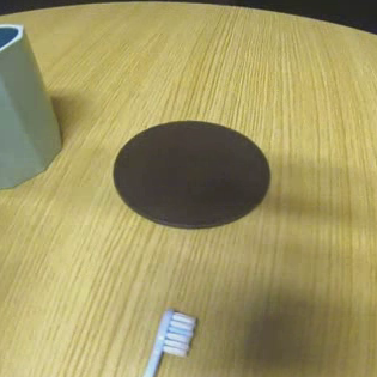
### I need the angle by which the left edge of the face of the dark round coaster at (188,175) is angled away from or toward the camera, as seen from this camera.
Toward by 1°

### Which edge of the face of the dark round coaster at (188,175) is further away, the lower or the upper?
Upper

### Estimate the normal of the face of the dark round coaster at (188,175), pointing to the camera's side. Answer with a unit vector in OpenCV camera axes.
(0.01, -0.65, -0.76)

